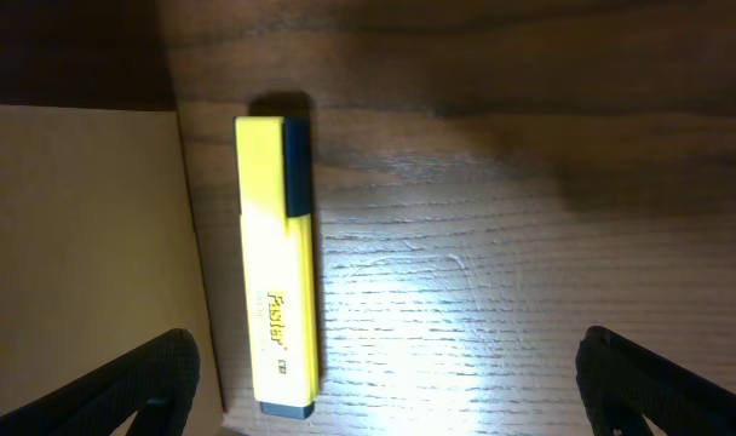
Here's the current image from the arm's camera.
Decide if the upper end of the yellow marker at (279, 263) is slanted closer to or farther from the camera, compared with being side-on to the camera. Closer
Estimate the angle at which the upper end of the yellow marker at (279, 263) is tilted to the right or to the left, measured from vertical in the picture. 2° left
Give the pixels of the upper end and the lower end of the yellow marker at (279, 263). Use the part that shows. (274, 117) and (285, 421)
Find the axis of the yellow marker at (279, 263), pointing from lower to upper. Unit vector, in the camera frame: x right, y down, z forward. [0.03, -0.96, -0.27]
